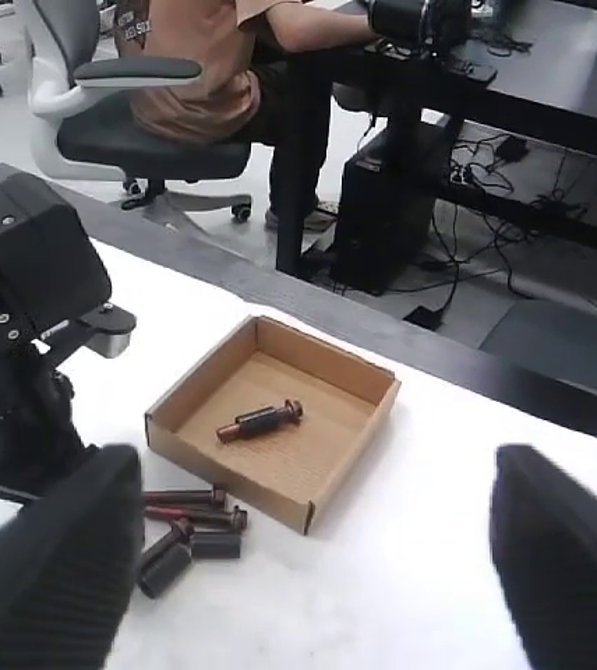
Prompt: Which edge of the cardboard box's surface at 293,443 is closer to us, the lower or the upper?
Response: The lower edge

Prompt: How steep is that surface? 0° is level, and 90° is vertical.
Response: 0 degrees

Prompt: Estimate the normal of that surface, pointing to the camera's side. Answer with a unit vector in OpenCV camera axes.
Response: (0.09, -0.75, -0.66)

